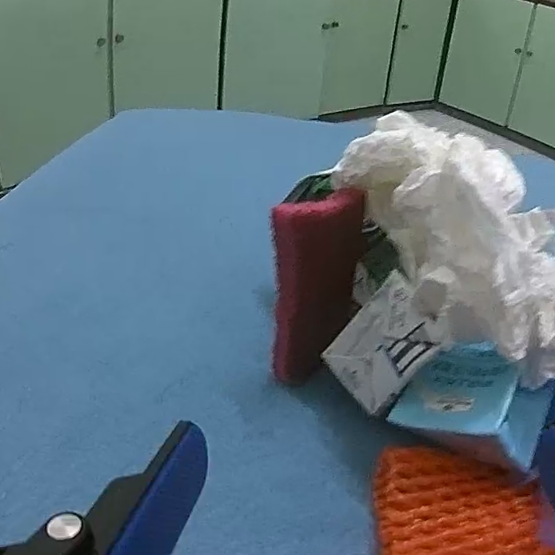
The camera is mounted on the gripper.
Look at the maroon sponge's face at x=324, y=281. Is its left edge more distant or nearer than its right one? nearer
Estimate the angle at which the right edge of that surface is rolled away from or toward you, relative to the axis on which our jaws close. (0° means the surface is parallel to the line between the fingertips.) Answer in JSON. {"direction": "away", "degrees": 43}
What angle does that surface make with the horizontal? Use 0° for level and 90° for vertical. 85°
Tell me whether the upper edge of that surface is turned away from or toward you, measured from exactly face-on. toward
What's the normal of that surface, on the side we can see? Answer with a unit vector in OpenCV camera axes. x=0.55, y=0.42, z=-0.72
